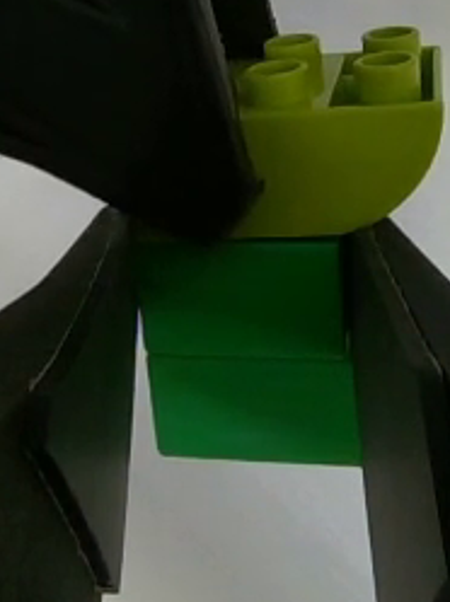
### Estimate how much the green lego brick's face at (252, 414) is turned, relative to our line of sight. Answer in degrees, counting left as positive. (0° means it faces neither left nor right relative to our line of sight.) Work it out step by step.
Normal (right, down, forward): (-0.18, 0.51, -0.84)
Result: 11

